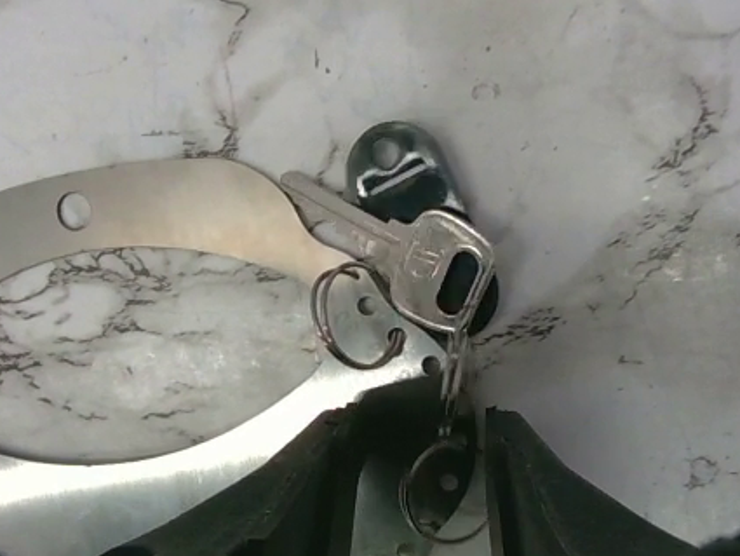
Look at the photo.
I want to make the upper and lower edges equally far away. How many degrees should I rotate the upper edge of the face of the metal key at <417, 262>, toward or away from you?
Turn it away from me by 2 degrees
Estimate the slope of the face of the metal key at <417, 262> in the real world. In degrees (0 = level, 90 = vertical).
5 degrees
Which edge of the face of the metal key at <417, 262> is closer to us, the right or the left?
Right
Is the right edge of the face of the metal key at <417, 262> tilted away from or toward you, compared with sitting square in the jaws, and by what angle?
Toward by 12 degrees
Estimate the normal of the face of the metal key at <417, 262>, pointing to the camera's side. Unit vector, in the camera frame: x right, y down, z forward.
x=-0.33, y=0.05, z=-0.94
